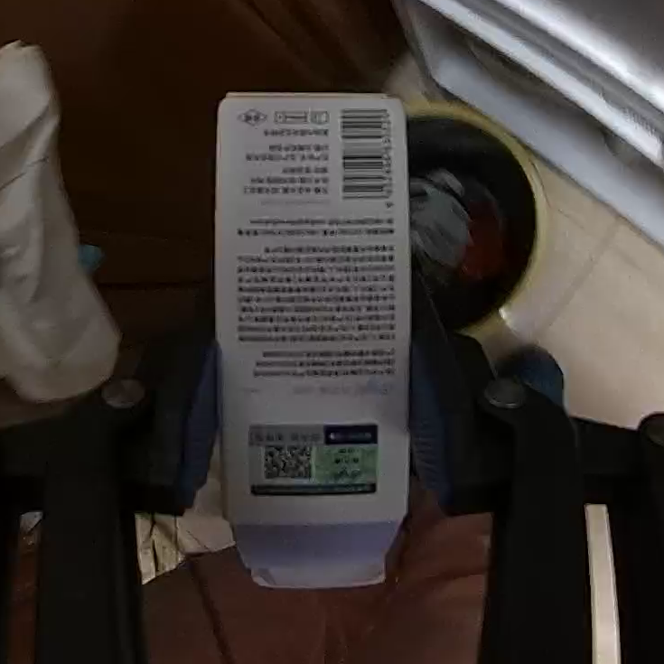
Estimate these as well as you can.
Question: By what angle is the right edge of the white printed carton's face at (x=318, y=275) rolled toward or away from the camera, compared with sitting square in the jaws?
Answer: 0°

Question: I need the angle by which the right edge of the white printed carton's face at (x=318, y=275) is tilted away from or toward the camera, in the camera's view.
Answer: Away from the camera by 1°

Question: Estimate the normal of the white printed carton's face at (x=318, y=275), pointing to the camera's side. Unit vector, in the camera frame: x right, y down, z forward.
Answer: (0.04, 0.09, -0.99)

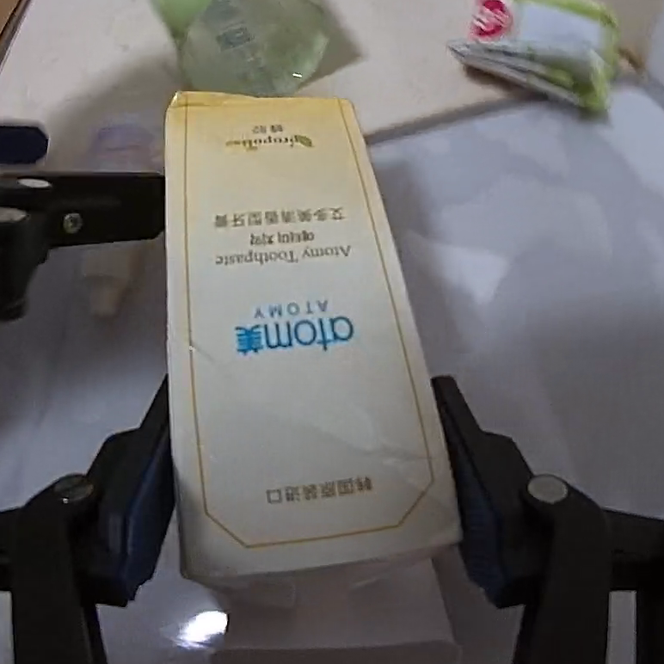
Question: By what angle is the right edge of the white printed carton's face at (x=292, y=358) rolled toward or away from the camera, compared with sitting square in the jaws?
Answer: Away from the camera by 3°

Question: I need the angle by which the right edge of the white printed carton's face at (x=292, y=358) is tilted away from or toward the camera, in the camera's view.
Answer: Away from the camera by 2°

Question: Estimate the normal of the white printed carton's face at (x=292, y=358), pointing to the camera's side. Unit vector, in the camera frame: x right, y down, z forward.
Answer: (0.10, -0.40, -0.91)

